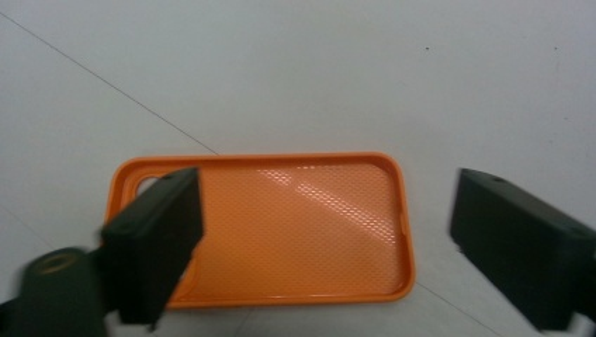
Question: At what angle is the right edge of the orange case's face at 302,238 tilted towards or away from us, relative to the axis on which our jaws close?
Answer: 1° towards.

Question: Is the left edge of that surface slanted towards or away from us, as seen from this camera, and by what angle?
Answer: 0°.

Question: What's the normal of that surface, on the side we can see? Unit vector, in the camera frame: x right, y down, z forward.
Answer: x=-0.01, y=-0.31, z=-0.95

